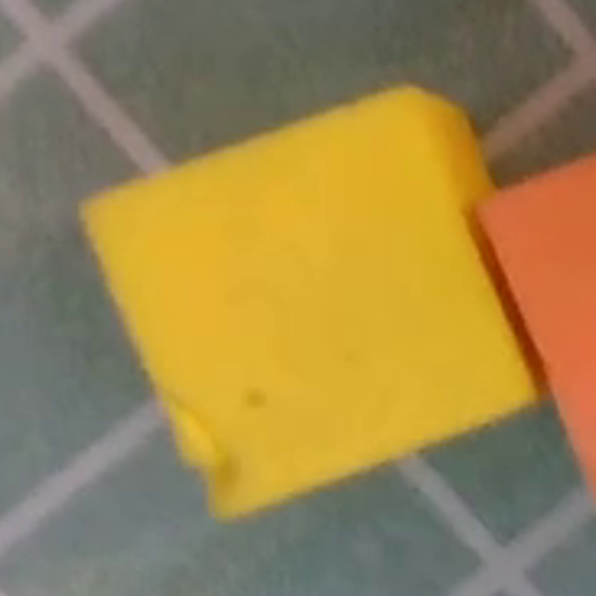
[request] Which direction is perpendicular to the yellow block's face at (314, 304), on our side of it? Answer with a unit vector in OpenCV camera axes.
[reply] [-0.20, 0.04, -0.98]
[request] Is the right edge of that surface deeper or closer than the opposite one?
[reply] closer
